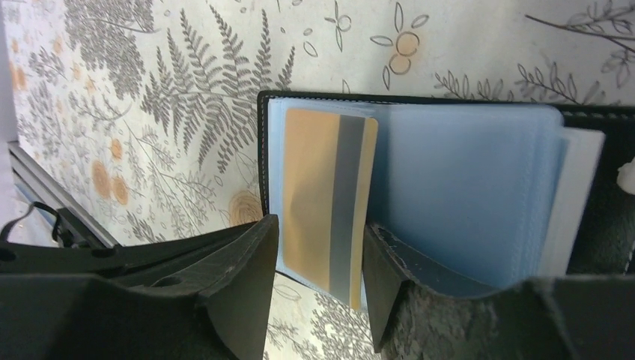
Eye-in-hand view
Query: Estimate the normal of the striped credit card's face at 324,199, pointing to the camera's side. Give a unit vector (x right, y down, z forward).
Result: (-0.66, 0.20, -0.73)
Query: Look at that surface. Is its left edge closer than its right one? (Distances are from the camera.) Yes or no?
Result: no
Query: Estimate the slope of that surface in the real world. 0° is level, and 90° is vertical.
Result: 6°
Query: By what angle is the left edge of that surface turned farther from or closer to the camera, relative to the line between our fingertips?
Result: farther from the camera by 40°
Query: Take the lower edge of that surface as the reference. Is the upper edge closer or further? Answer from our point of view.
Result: closer
